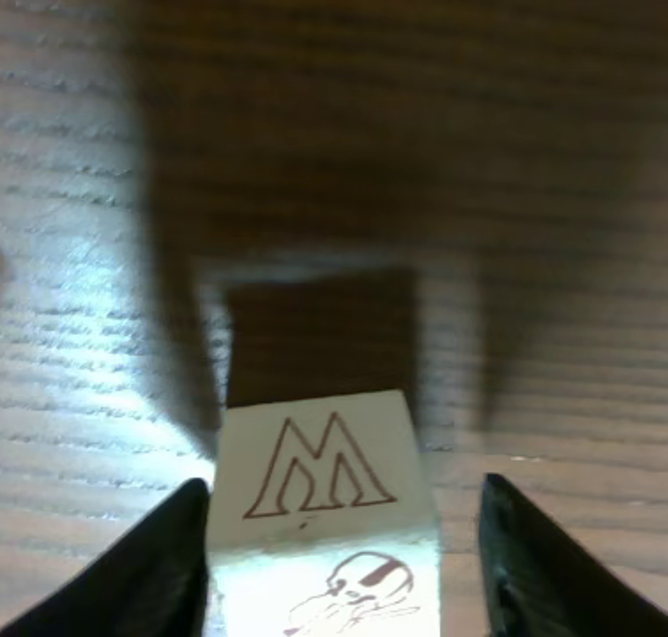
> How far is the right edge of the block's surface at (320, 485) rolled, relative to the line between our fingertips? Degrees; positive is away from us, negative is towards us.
-2
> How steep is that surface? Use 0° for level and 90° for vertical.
85 degrees
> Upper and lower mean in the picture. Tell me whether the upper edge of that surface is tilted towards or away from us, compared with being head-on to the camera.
away from us
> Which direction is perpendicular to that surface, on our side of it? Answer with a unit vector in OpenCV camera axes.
x=-0.04, y=-0.82, z=-0.56
